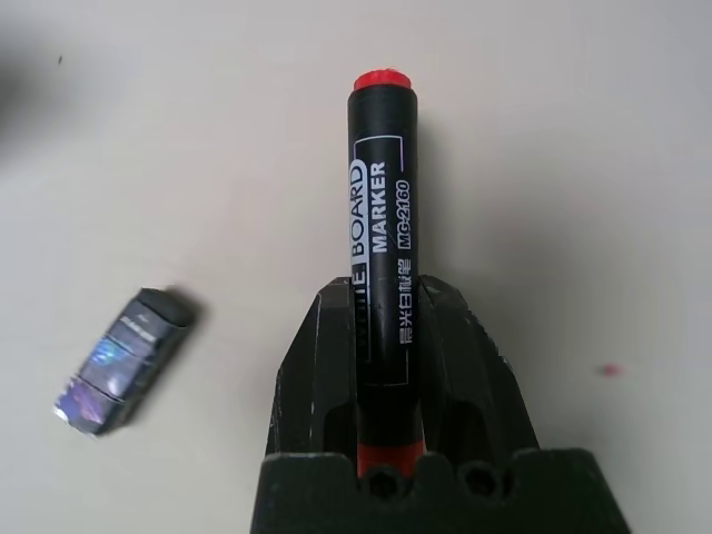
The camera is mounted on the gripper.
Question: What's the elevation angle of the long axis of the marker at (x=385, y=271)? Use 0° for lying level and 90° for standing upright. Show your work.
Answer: Ends: upper (x=379, y=70); lower (x=390, y=475)
Axis, lower to upper (right, down, forward): [-0.02, -1.00, 0.04]
Up: [0.02, -0.13, -0.99]
Result: 5°

